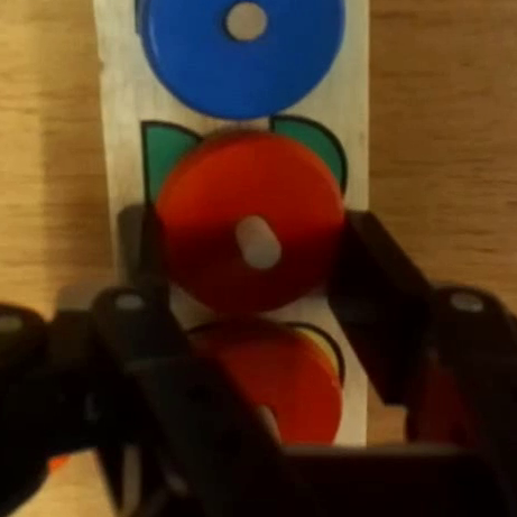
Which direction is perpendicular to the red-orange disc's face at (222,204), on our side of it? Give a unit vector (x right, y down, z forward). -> x=0.18, y=0.34, z=-0.92
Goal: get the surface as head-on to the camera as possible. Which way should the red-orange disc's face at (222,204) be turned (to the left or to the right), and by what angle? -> Turn it left by 8 degrees.
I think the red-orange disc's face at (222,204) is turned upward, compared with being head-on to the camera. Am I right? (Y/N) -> N
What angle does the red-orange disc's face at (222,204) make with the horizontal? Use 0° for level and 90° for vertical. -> 2 degrees.
